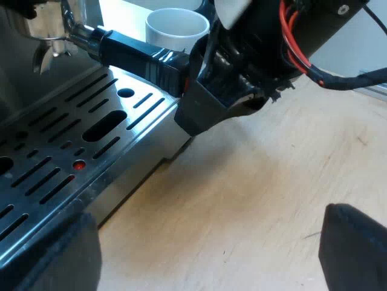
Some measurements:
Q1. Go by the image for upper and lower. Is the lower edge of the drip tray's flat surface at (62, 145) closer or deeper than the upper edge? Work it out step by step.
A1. Normal (right, down, forward): (0.08, -0.74, -0.67)
Result: closer

